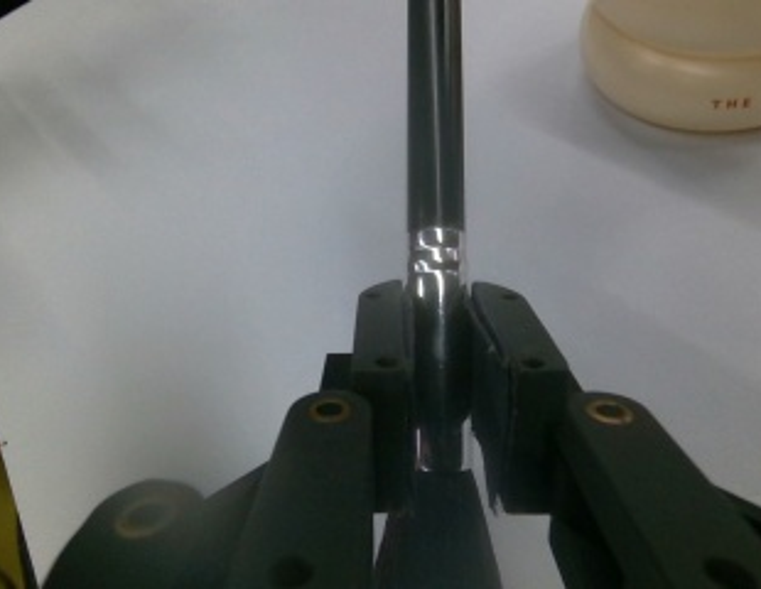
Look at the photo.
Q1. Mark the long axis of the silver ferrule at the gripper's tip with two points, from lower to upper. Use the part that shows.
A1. column 444, row 470 and column 435, row 226

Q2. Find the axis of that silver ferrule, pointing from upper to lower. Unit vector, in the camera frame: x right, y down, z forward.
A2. [0.02, 0.99, -0.14]

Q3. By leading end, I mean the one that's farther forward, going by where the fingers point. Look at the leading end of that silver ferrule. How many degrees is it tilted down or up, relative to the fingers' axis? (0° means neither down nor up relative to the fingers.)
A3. up by 64 degrees

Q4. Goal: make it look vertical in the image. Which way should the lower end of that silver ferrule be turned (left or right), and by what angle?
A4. turn it left by 2 degrees

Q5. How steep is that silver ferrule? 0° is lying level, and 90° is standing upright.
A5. 23 degrees

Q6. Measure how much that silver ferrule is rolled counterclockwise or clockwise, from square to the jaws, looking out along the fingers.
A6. counterclockwise by 2 degrees

